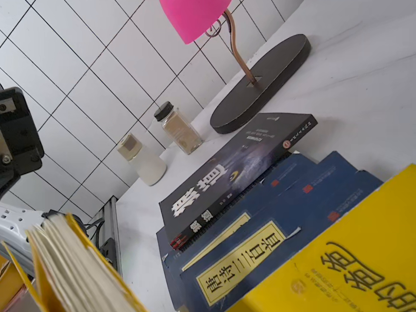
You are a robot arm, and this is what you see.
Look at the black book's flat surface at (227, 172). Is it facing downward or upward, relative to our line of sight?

up

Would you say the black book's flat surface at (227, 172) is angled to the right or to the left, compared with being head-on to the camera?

left

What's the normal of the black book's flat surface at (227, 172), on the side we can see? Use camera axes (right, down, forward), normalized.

x=-0.63, y=-0.73, z=-0.26

